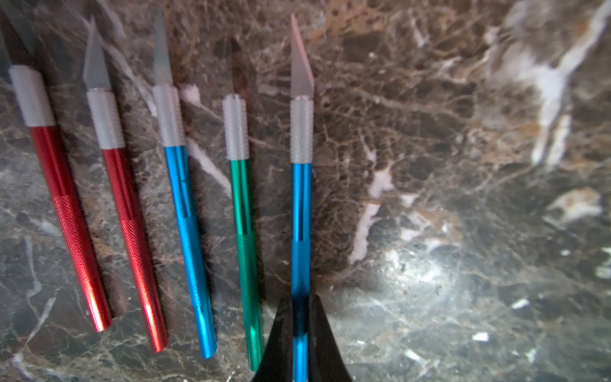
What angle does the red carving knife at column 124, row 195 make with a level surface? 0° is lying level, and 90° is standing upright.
0°.
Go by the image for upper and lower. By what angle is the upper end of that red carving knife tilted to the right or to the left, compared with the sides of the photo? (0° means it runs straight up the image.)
To the left by 13°.
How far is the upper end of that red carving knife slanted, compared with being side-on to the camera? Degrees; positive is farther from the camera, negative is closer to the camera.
-14
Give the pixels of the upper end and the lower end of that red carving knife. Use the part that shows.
column 82, row 16 and column 162, row 349
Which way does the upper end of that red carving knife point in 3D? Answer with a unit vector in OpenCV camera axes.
[-0.04, -0.96, -0.27]
